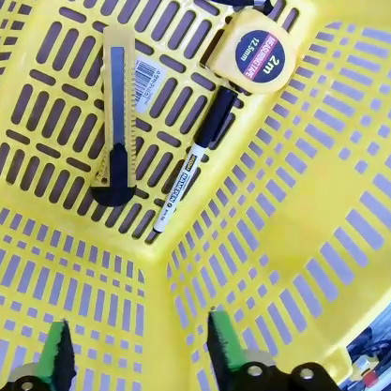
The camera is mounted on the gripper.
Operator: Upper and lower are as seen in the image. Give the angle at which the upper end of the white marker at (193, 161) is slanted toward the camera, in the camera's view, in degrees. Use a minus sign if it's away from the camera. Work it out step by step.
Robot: Ends: upper (230, 89); lower (156, 231)
Axis, lower to upper (right, down, forward): [0.46, -0.81, -0.36]
Result: 17
